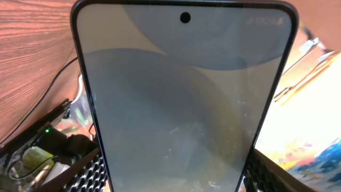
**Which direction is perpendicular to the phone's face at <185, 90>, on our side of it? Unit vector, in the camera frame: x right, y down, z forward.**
(-0.01, 0.44, -0.90)

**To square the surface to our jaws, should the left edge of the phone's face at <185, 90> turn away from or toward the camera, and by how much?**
0°

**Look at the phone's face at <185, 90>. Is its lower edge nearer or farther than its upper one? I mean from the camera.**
farther

